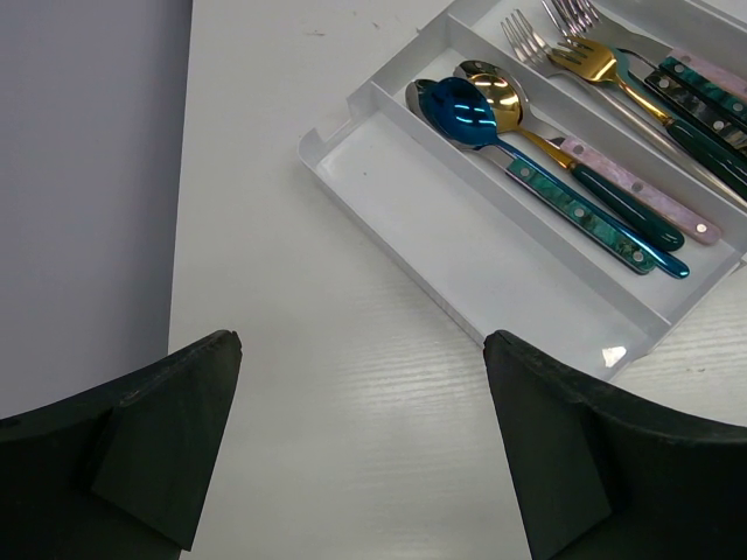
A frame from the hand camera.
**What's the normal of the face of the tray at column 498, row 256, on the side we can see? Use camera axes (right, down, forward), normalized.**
[-0.23, -0.26, -0.94]

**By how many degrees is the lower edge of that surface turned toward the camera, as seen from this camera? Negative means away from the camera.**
18

